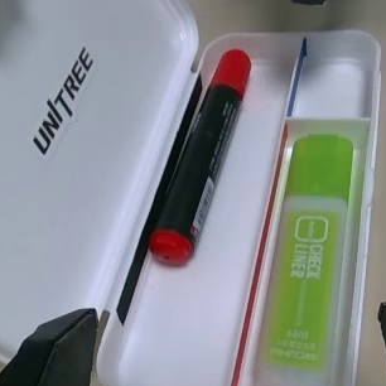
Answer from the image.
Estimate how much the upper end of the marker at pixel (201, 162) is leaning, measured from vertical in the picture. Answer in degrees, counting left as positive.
-19
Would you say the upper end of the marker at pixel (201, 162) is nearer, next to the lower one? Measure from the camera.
No.
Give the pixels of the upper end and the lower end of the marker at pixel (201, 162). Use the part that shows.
(241, 50) and (166, 264)
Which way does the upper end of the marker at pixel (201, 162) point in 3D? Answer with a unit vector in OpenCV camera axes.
(0.26, -0.72, 0.64)
